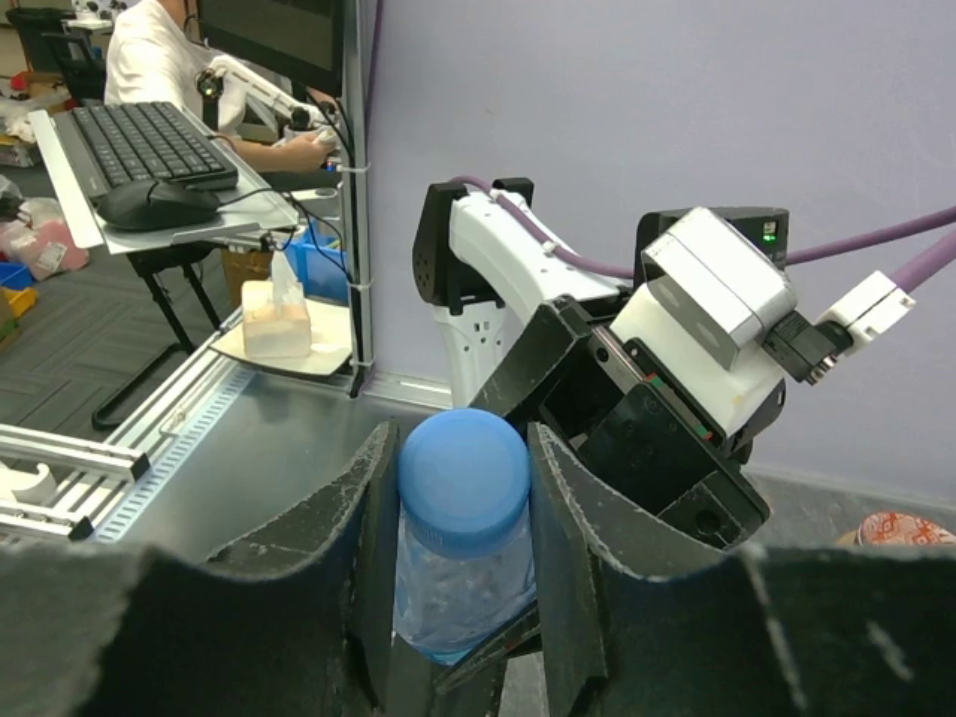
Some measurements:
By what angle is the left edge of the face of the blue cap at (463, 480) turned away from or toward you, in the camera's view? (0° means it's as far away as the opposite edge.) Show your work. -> Normal (right, down, forward): x=0.03, y=-0.48, z=-0.88
Result: 0 degrees
